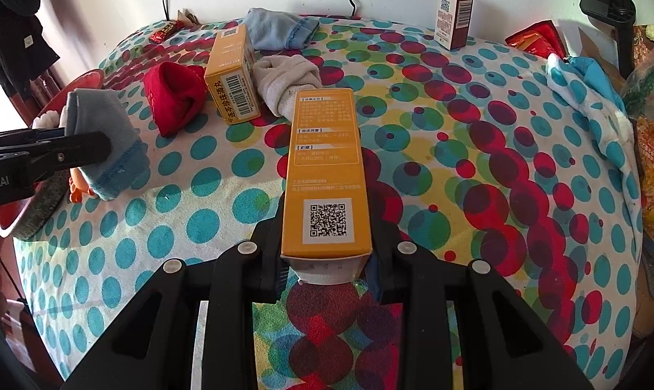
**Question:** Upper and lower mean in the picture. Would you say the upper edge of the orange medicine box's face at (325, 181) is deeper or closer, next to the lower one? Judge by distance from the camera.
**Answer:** deeper

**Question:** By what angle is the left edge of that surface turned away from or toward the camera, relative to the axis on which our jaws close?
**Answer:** away from the camera by 3°

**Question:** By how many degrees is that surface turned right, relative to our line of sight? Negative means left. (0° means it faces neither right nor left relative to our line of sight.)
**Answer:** -3

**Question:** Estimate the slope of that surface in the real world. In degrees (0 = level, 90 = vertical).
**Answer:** 4°

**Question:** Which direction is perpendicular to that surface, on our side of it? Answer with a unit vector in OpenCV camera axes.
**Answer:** x=-0.04, y=-0.47, z=-0.88

